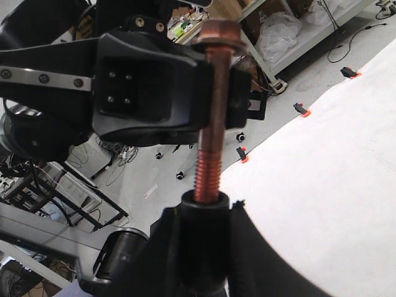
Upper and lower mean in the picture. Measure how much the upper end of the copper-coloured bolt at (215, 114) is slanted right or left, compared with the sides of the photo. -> right by 6 degrees
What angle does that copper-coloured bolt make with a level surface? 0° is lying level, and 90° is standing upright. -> 41 degrees
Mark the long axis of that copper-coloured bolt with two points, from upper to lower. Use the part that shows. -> (226, 20) and (206, 204)
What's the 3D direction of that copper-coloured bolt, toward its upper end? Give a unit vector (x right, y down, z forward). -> [0.10, -0.98, -0.14]
